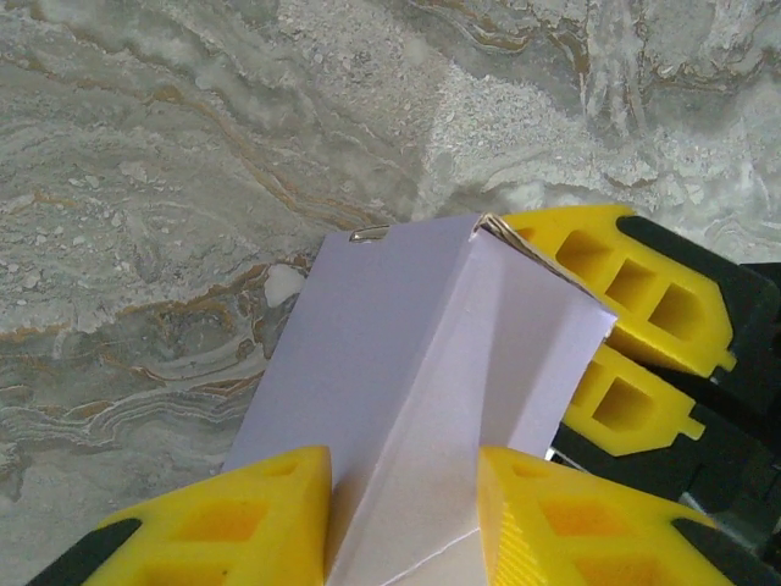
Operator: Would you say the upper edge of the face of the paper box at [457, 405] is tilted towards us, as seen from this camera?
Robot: Yep
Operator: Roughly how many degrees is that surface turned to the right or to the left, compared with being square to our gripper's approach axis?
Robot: To the right by 21°
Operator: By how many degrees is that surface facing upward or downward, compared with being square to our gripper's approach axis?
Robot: Upward by 21°
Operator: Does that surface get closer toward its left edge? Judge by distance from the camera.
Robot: Yep
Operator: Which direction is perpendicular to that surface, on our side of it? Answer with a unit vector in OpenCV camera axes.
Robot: (0.31, 0.07, -0.95)
